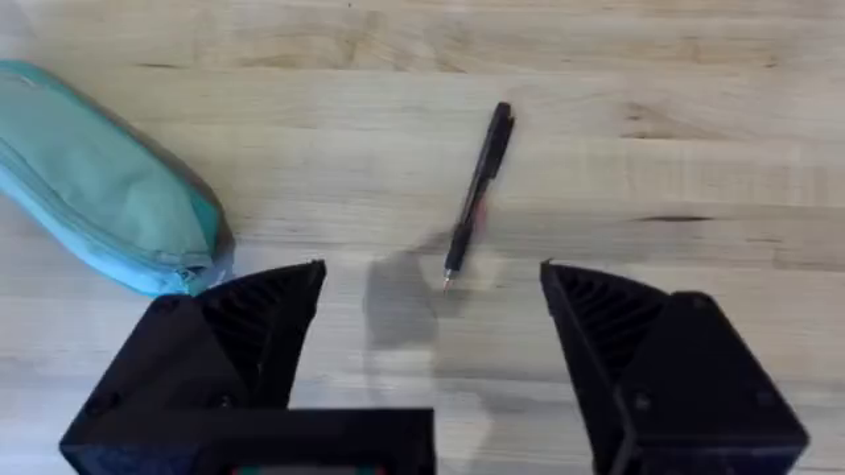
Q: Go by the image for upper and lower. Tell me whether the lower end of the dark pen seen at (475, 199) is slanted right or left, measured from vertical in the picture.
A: Left
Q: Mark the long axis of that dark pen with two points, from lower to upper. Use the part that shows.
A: (443, 290) and (509, 104)
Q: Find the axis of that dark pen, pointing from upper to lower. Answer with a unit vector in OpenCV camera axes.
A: [-0.34, 0.94, -0.01]
